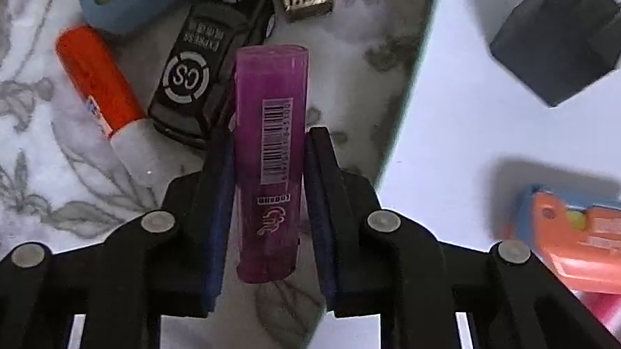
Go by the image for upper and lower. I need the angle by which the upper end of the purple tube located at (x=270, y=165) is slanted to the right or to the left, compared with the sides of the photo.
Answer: 0°
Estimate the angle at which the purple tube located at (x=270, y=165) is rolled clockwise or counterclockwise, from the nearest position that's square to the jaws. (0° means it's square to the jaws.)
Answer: 0°
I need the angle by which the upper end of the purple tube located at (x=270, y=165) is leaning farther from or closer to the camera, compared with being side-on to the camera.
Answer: closer by 26°
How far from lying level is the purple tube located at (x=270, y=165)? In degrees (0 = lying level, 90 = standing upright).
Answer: 26°
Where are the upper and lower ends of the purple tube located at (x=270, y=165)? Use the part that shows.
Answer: (x=270, y=45) and (x=269, y=283)
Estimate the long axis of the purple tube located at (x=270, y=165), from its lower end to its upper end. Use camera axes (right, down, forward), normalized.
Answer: [0.03, -0.91, -0.42]
